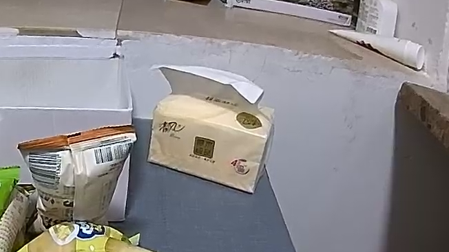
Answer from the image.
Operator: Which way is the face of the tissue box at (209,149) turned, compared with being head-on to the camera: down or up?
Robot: down
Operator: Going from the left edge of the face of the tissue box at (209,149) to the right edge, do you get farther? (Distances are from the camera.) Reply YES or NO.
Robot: NO
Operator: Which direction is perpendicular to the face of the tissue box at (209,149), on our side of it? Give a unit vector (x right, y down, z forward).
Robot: (-0.22, 0.34, -0.91)
